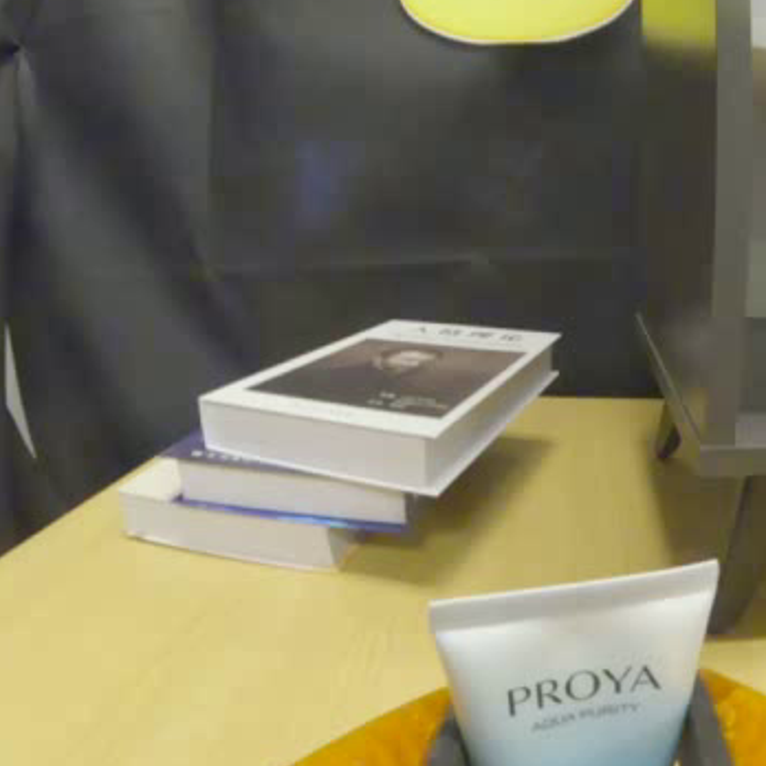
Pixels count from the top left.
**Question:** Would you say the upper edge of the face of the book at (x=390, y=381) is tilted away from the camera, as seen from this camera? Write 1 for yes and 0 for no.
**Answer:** 1

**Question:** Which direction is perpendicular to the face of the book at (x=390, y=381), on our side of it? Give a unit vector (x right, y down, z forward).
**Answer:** (-0.03, -0.94, -0.34)

